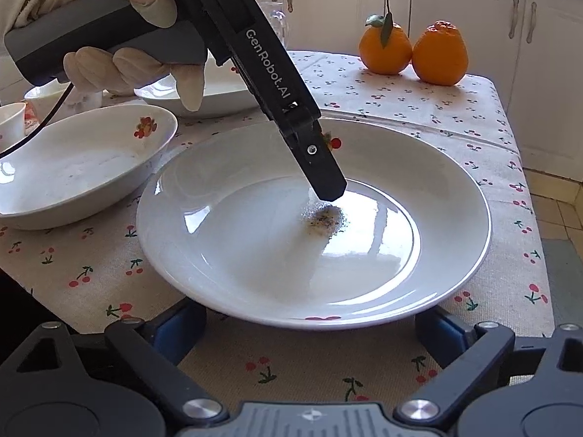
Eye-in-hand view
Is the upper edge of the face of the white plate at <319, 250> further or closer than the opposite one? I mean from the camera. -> further
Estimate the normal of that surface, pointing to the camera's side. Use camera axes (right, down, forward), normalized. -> x=-0.01, y=-0.77, z=-0.64
